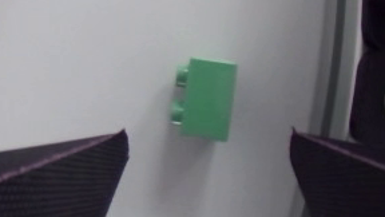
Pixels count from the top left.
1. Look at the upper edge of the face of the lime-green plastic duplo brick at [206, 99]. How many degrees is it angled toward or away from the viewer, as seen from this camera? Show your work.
Normal (right, down, forward): (-0.06, 0.12, -0.99)
Result: 5° toward the viewer
